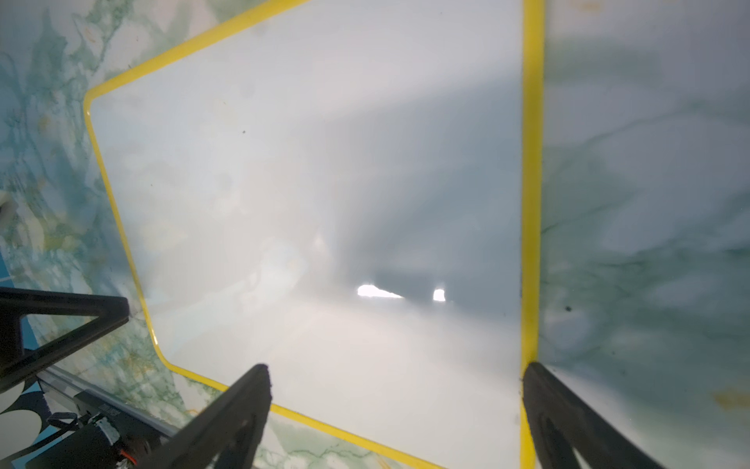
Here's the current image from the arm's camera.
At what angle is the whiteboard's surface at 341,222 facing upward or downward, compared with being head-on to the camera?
14 deg down
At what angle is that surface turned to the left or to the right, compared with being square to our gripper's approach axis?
23 deg left
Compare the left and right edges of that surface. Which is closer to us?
right
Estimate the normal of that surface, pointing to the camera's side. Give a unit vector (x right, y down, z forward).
(-0.42, 0.24, -0.87)
